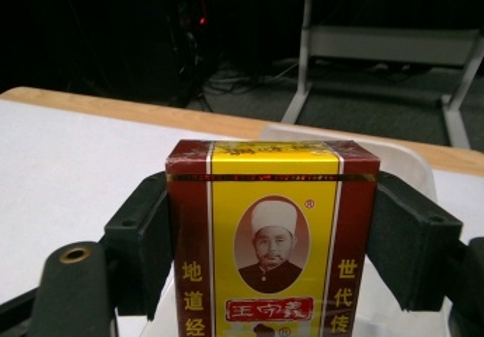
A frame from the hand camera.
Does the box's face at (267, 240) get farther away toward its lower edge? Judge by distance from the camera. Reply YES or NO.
YES
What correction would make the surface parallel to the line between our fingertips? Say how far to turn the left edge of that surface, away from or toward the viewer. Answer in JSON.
{"turn": "away", "degrees": 2}
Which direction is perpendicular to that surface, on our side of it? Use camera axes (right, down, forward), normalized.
x=0.04, y=0.29, z=-0.96
